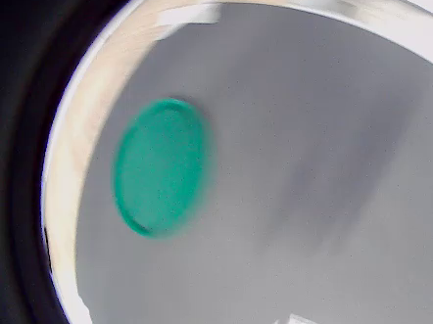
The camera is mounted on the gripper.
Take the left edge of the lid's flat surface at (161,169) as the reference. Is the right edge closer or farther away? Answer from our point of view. Closer
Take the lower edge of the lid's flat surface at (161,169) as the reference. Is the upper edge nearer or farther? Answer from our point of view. Farther
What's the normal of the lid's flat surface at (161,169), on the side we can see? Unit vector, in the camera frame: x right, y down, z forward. [-0.34, -0.20, -0.92]
